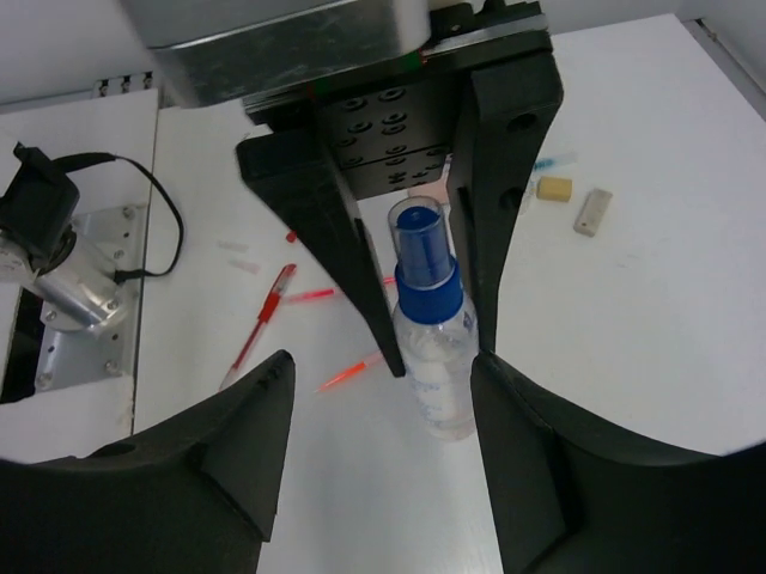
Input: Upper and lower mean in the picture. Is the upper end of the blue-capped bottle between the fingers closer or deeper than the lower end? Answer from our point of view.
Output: Closer
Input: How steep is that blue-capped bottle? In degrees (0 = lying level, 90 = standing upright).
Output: 69 degrees
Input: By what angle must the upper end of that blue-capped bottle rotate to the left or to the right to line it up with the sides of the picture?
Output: Turn it right by 8 degrees
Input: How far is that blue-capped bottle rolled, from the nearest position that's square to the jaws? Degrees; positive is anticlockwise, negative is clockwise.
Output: 9
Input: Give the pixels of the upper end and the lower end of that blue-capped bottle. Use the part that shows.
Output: (415, 197) and (448, 440)
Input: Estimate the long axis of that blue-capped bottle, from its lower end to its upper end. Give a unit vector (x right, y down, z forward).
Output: x=-0.16, y=-0.74, z=-0.65
